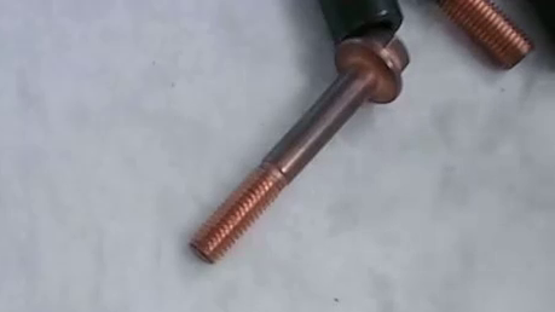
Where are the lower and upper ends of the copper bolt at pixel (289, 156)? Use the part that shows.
(199, 256) and (396, 37)
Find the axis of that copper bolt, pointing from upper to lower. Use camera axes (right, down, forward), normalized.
(-0.63, 0.69, -0.37)
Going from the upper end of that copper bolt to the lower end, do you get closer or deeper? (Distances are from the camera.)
closer
